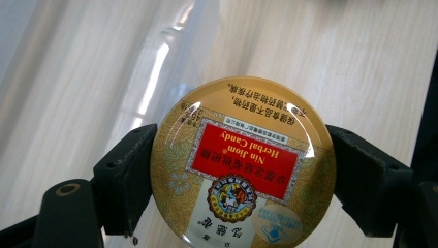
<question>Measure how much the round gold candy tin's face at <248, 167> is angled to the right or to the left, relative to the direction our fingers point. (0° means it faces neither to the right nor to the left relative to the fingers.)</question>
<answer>Left by 1 degree.</answer>
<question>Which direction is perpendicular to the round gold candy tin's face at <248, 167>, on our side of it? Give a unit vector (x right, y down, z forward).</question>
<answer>(-0.02, -0.03, -1.00)</answer>
